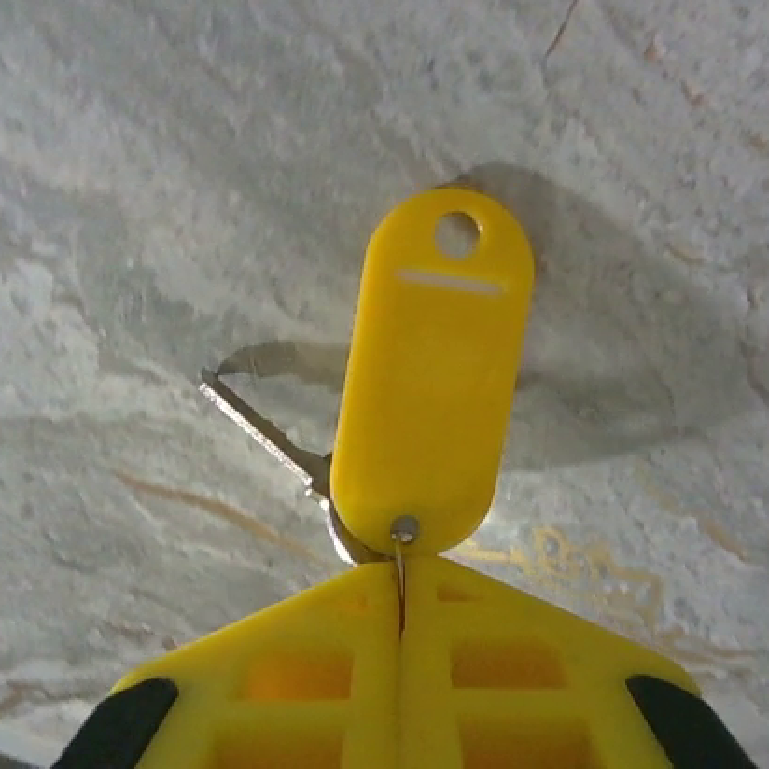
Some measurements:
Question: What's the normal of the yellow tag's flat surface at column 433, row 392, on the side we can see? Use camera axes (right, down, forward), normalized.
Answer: [0.08, 0.22, -0.97]

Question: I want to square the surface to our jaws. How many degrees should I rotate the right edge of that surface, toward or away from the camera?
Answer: turn it toward the camera by 5 deg

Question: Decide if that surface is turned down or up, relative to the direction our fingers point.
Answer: up

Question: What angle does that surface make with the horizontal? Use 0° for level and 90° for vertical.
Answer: 16 deg

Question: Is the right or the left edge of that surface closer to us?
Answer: the left edge

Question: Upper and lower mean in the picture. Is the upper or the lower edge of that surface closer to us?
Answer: the upper edge

